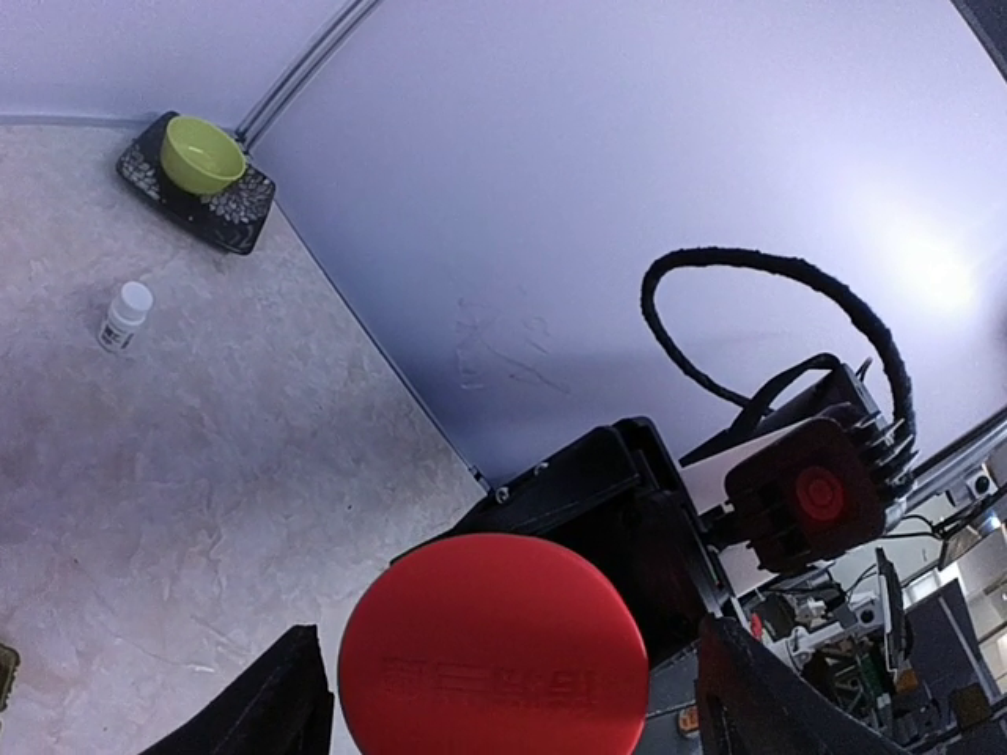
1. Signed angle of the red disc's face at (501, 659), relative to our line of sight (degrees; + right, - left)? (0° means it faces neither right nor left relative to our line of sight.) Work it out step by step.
Normal (right, down, forward): [-0.09, -0.29, -0.95]
Result: -5
